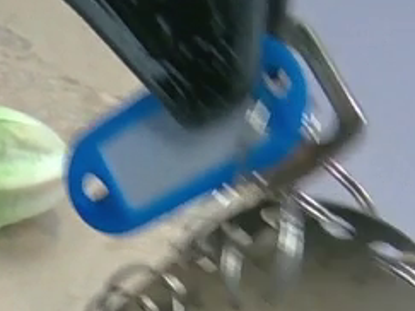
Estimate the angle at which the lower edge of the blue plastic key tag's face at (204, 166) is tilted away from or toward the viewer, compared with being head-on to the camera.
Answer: Away by 8 deg
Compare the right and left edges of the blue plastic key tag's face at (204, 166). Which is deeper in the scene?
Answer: Left
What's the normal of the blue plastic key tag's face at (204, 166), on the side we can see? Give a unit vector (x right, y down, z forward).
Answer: x=-0.41, y=0.11, z=-0.91
